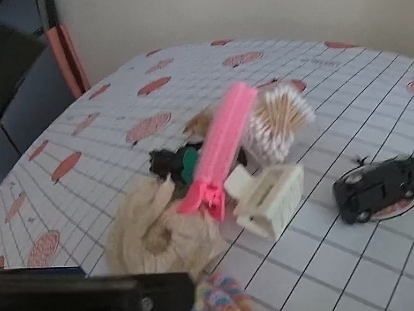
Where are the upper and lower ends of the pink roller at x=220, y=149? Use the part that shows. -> x=246, y=83 and x=199, y=218
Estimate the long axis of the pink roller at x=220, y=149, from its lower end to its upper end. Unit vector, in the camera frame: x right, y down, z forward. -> [0.29, -0.94, 0.19]
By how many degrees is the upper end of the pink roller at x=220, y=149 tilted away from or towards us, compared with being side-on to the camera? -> away from us by 13°
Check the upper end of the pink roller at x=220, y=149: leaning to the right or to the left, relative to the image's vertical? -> to the right
